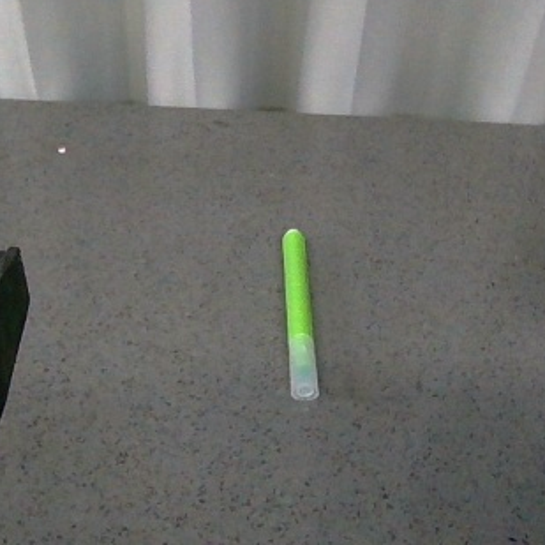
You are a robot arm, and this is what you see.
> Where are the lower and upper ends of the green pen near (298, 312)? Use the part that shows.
(305, 399) and (292, 229)
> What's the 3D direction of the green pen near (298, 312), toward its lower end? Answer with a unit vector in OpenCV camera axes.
(0.02, 0.69, -0.72)
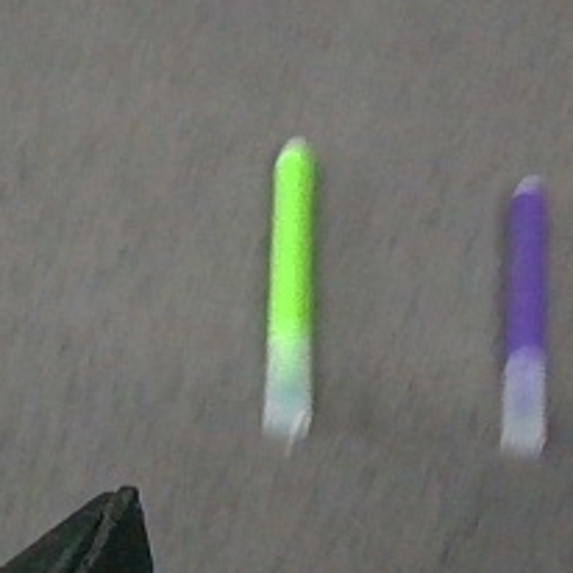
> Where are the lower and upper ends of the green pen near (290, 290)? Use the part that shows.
(286, 440) and (294, 139)
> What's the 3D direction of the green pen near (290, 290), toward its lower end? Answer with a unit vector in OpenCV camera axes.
(-0.02, 0.75, -0.66)
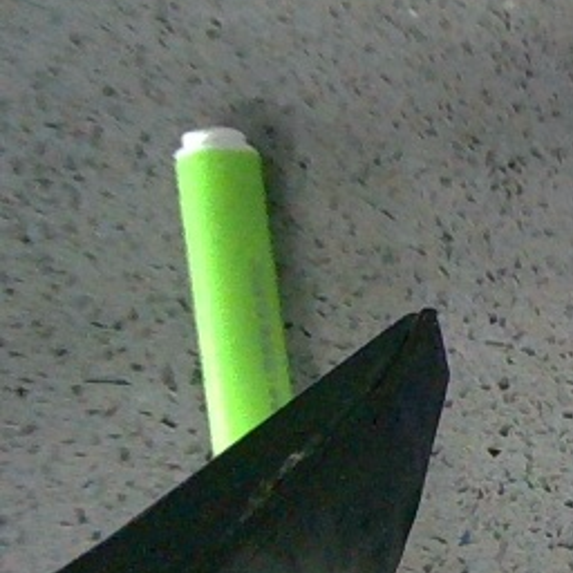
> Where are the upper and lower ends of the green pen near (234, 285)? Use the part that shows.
(214, 128) and (256, 444)
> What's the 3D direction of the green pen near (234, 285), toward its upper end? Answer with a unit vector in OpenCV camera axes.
(-0.15, -0.98, 0.12)
